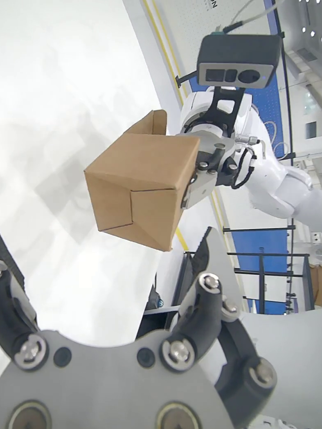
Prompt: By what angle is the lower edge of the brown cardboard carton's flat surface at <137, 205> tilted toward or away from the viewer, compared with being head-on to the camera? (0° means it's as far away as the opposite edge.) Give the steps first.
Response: Normal (right, down, forward): [-0.29, 0.62, -0.73]
Result: Away by 39°.

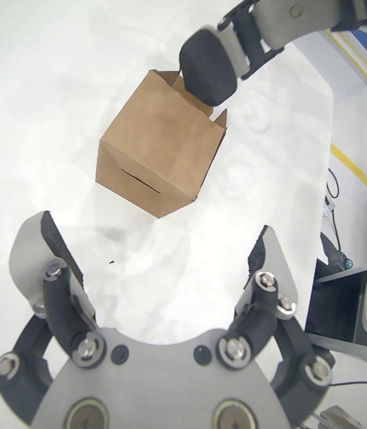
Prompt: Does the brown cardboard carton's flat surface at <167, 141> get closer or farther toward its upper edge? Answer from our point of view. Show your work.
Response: Normal (right, down, forward): [0.48, -0.17, -0.86]
Result: Farther.

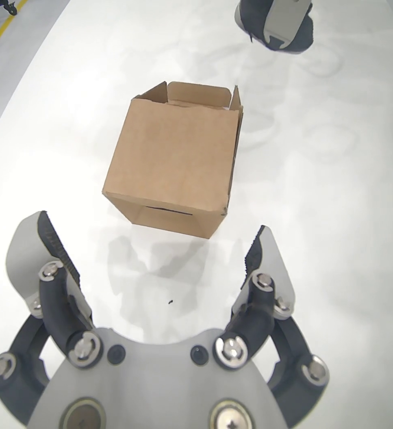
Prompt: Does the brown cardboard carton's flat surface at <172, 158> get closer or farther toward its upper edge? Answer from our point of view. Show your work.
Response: Normal (right, down, forward): [0.09, -0.29, -0.95]
Result: Farther.

